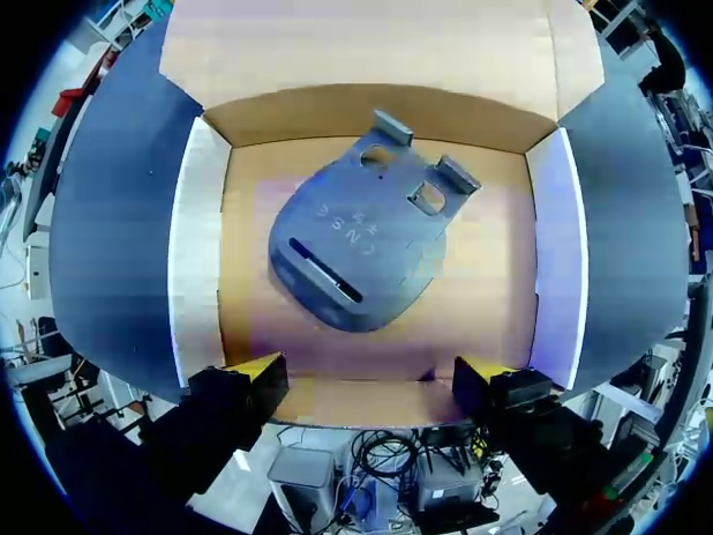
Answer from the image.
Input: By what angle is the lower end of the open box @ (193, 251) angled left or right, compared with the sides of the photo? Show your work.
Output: Ends: lower (205, 384); upper (215, 120)
Result: 2° left
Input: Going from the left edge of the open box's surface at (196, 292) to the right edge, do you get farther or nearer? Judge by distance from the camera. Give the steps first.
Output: Normal (right, down, forward): (0.96, -0.05, -0.27)
Result: farther
